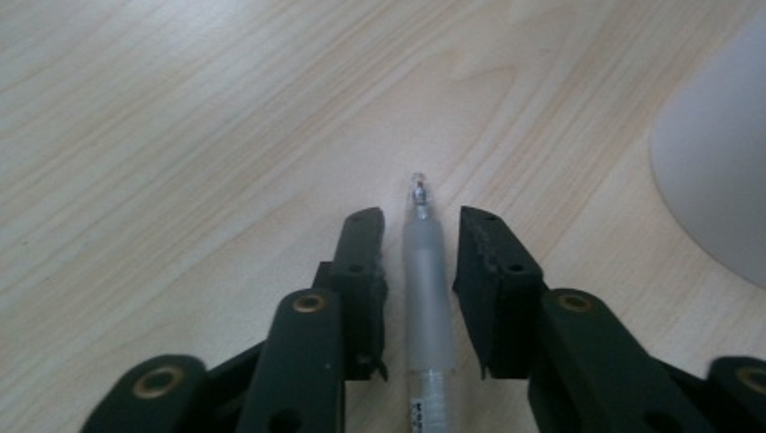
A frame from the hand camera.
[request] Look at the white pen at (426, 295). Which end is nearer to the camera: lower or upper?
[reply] Lower
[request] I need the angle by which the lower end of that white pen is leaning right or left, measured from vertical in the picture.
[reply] 3 degrees right
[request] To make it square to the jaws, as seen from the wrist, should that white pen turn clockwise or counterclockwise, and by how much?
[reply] Turn it 1 degree clockwise
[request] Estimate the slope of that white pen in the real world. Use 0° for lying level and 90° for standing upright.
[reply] 3 degrees
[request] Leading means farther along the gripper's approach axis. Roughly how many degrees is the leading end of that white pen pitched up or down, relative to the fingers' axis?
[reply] 48 degrees up
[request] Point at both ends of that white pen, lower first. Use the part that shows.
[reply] (434, 432) and (419, 173)
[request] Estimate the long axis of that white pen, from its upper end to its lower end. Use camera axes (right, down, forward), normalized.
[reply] (0.01, 0.91, -0.41)
